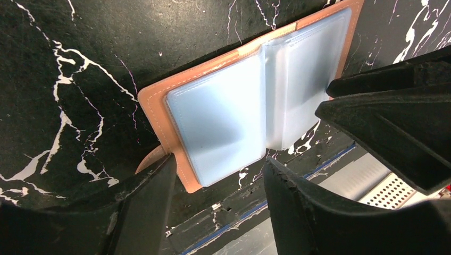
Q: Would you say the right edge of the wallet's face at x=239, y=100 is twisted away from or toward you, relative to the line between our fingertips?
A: away
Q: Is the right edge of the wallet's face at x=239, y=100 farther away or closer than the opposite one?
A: farther away
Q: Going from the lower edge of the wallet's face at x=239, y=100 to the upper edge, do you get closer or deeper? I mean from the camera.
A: closer
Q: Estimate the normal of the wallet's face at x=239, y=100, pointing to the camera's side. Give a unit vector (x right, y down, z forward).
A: x=0.51, y=0.55, z=-0.66
